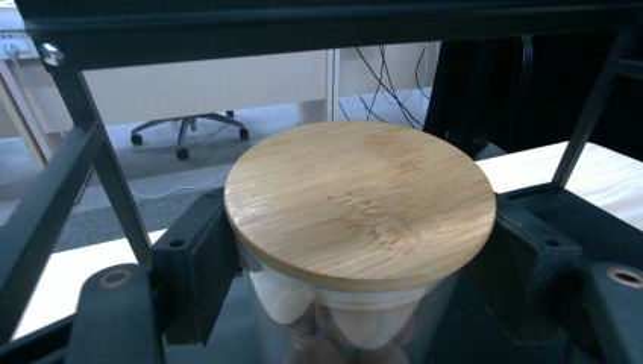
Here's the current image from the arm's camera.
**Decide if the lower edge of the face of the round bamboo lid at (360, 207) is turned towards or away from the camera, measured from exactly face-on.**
Towards.

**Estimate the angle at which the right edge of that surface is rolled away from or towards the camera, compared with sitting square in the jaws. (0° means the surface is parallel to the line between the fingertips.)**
Away by 1°.

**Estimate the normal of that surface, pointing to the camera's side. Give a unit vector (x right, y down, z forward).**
(0.01, -0.79, -0.62)

